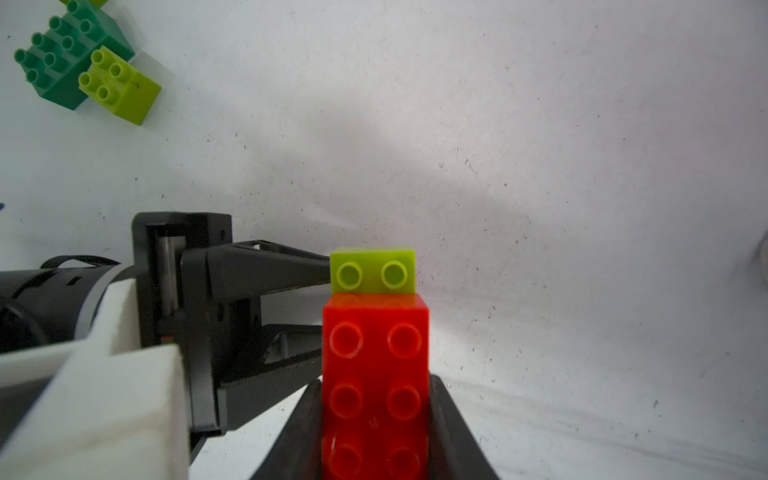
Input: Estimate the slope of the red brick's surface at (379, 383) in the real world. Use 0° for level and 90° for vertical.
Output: 3°
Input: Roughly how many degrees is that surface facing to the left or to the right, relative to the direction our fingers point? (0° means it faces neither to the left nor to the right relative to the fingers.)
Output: to the left by 1°
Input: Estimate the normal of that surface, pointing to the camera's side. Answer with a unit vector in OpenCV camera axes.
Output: (0.01, 0.00, -1.00)
